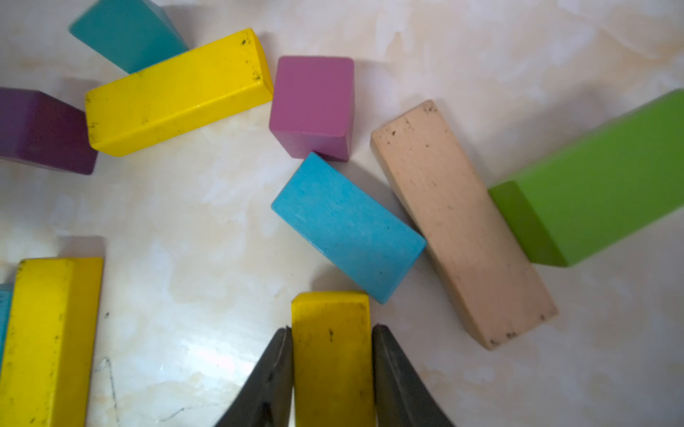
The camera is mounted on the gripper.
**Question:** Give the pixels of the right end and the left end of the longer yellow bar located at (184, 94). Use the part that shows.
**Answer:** (266, 59) and (83, 137)

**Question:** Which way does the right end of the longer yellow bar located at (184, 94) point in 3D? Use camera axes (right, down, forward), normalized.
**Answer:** x=0.94, y=-0.33, z=-0.03

